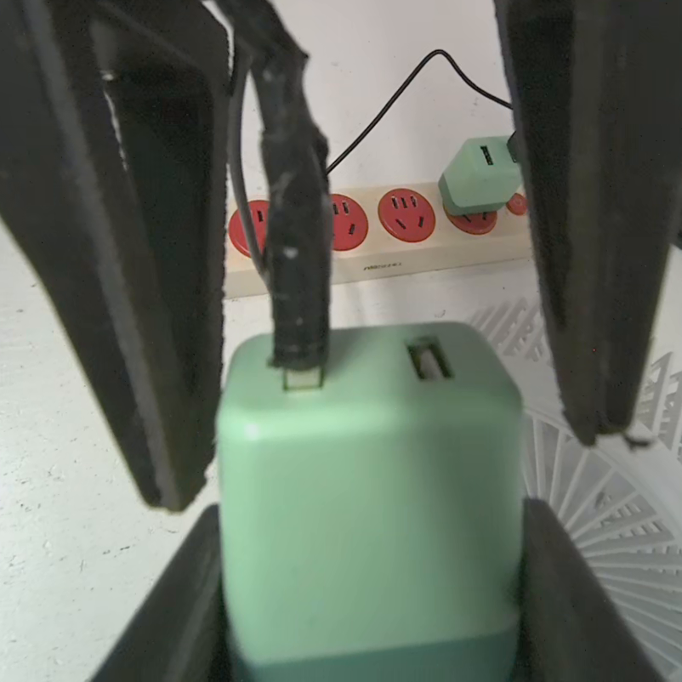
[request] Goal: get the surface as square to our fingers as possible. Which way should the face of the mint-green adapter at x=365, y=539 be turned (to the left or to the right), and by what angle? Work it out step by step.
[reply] Normal (right, down, forward): (0.10, 0.31, -0.94)
Fingers: (-0.01, -0.65, 0.76)
Result: turn it 5 degrees left
